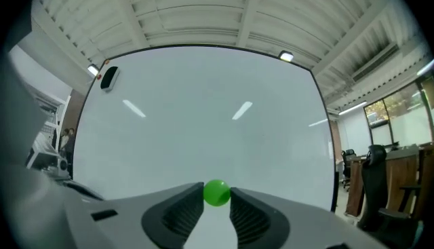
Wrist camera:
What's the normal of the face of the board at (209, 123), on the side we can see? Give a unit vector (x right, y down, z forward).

x=0.10, y=-0.32, z=-0.94

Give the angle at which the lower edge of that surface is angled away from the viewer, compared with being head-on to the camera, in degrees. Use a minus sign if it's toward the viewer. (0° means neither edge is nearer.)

-19

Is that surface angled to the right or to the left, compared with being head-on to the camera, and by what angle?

to the right by 2°

